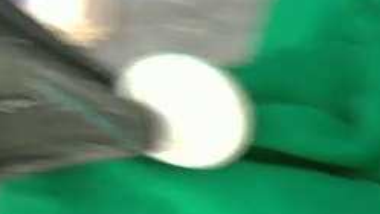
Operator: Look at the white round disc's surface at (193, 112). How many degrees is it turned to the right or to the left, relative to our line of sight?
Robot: to the left by 21°
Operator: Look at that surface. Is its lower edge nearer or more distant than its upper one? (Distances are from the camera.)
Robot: more distant
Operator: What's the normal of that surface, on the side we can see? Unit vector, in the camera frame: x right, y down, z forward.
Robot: x=-0.33, y=0.34, z=-0.88
